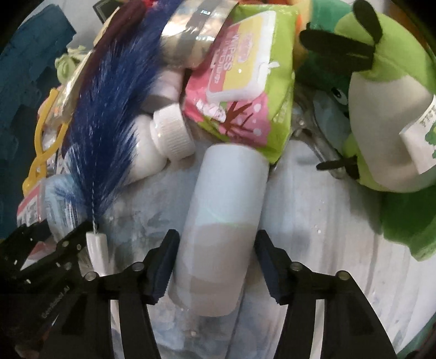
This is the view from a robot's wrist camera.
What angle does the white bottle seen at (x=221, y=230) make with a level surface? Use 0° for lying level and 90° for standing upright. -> 1°.
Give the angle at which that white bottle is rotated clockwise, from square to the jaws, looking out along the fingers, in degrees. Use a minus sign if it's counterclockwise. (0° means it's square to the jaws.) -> 15
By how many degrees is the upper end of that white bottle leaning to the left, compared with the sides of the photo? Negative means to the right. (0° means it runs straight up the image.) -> -13
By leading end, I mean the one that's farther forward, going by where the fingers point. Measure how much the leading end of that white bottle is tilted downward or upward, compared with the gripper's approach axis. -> Upward by 61°.
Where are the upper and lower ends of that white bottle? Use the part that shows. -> (x=239, y=144) and (x=200, y=315)
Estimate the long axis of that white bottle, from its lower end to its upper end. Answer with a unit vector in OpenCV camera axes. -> (0.22, -0.93, 0.30)
